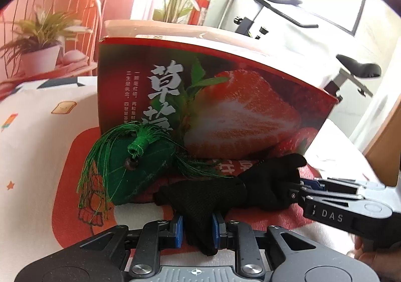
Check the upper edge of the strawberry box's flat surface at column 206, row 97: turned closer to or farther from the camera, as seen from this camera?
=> closer
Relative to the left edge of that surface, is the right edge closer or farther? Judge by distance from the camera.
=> farther
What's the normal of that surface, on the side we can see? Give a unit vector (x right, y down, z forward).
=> [0.25, 0.62, -0.75]
